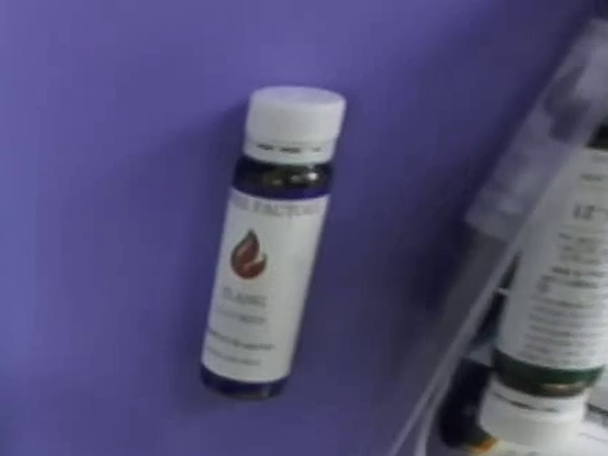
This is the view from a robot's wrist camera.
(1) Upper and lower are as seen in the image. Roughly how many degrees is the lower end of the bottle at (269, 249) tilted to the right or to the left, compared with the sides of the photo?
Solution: to the left by 12°
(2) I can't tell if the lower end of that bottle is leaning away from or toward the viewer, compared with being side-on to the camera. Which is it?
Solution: away from the viewer
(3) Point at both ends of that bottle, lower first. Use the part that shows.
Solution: (237, 397) and (303, 87)
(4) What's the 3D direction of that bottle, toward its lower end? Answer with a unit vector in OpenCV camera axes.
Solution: [-0.16, 0.95, 0.28]
